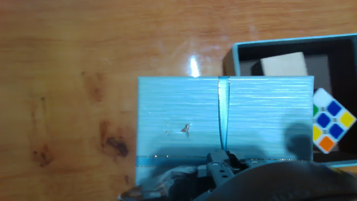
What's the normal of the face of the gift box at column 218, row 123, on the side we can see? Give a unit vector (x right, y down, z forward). (-0.08, -0.02, -1.00)
